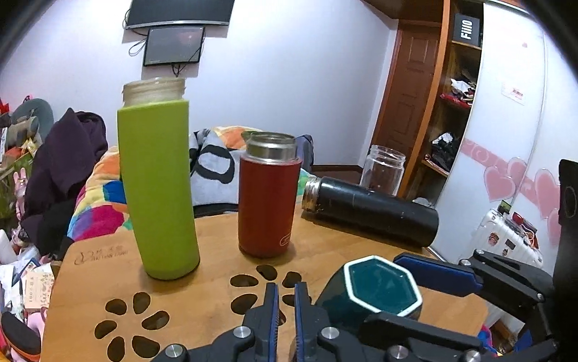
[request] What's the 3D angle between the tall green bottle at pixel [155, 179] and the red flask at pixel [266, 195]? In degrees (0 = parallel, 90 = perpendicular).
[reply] 4 degrees
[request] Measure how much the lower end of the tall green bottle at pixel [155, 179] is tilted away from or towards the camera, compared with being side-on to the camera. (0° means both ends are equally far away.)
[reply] away by 22 degrees
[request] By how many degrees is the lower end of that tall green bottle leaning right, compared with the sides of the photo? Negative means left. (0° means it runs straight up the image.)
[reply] 7
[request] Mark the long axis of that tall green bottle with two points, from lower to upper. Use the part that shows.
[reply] [176, 279] and [152, 78]
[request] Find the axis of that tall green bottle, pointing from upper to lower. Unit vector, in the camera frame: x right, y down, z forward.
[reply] x=-0.12, y=0.93, z=0.34
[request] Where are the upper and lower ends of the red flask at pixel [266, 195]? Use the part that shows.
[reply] [268, 131] and [266, 258]
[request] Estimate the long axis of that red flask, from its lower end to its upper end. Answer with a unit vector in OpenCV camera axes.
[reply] x=0.06, y=-0.95, z=-0.30
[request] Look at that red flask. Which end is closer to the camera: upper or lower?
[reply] upper
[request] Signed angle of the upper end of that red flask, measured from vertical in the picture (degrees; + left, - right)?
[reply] -1
